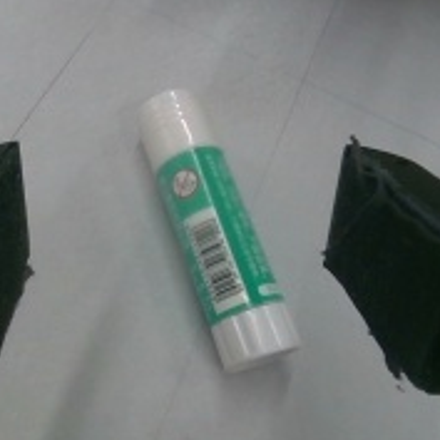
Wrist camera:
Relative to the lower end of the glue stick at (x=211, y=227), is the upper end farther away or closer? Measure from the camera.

Farther away.

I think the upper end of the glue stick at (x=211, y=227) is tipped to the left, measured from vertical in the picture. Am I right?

Yes.

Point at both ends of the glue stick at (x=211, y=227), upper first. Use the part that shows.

(x=158, y=95) and (x=265, y=361)

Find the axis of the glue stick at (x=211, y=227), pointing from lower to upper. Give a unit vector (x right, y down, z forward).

[-0.36, -0.87, 0.35]

